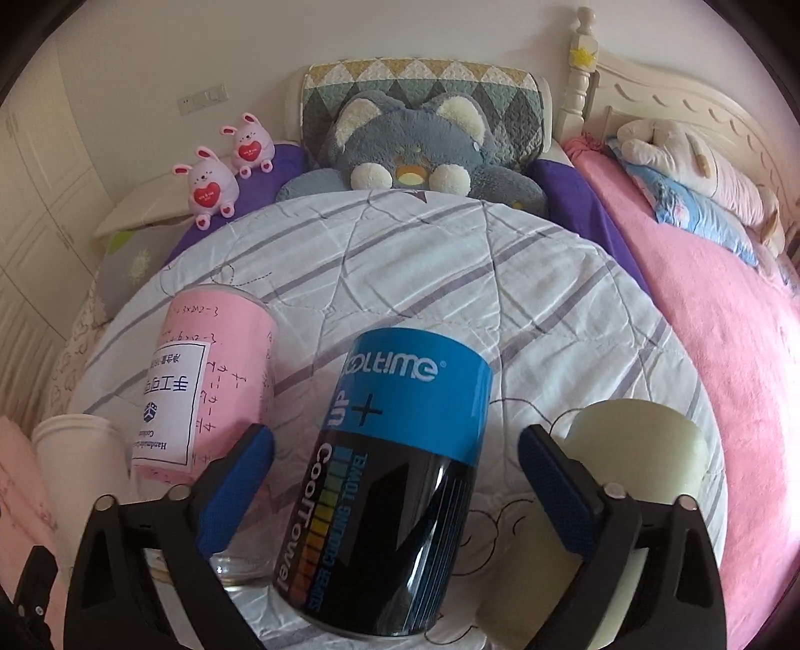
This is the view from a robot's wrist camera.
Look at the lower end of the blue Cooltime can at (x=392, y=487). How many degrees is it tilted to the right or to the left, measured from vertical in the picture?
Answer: left by 13°
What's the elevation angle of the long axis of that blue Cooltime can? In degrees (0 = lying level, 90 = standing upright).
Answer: 3°
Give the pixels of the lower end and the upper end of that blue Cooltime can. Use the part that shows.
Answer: (x=355, y=637) and (x=424, y=331)
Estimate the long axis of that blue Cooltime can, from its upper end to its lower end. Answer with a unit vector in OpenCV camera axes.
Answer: [-0.20, 0.83, -0.52]
